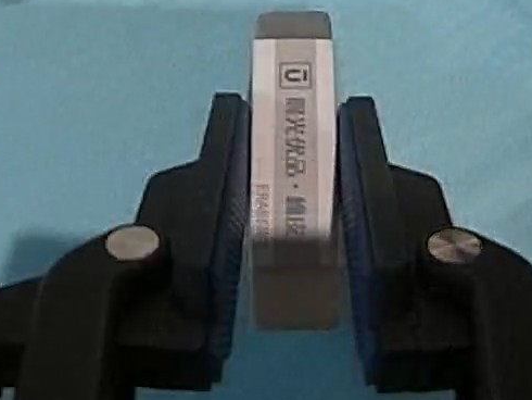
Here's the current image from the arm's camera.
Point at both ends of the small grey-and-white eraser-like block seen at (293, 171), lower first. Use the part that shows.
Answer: (294, 329) and (291, 11)
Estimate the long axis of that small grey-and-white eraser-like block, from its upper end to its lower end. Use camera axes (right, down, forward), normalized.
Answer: [-0.01, 0.99, -0.16]
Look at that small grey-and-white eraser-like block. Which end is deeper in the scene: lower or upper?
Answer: the upper end
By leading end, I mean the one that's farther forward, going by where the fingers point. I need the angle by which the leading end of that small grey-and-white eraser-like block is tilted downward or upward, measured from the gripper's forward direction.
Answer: 44 degrees upward
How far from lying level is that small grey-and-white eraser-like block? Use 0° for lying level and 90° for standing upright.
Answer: 5 degrees
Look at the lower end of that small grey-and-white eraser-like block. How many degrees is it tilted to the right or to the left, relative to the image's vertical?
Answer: 1 degree to the right
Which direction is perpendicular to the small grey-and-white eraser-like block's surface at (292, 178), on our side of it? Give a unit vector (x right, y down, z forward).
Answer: [-0.07, -0.16, -0.98]
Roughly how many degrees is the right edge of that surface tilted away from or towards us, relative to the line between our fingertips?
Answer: 2 degrees towards us
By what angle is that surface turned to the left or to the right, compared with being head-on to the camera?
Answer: 2 degrees to the left
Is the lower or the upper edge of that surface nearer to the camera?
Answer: the lower edge
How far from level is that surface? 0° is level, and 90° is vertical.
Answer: 8 degrees
